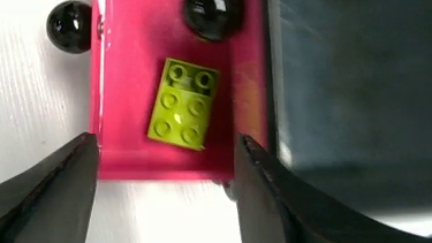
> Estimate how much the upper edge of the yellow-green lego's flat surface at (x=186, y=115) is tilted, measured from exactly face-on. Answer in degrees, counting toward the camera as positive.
-1
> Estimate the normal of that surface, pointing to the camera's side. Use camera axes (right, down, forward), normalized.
[0.09, -0.01, -1.00]
